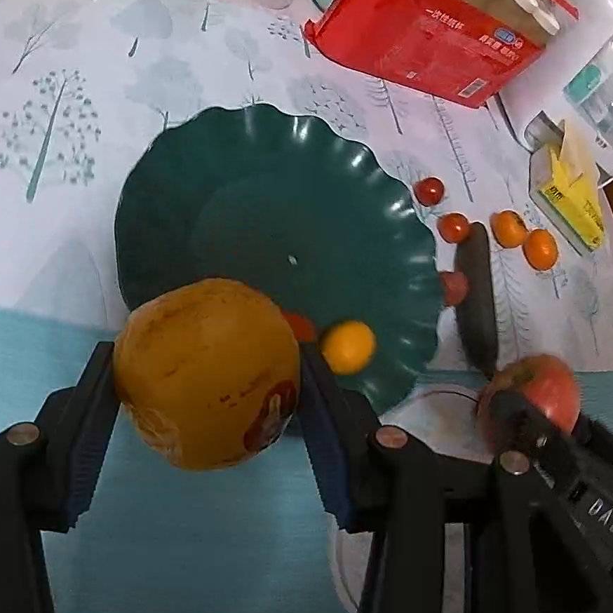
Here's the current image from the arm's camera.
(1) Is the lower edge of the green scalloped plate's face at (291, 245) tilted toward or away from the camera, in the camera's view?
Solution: Toward the camera.
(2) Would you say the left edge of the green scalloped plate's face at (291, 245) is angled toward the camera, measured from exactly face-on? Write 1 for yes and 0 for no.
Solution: 1
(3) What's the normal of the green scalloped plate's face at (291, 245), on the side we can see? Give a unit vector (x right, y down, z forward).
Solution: x=0.46, y=-0.31, z=-0.83
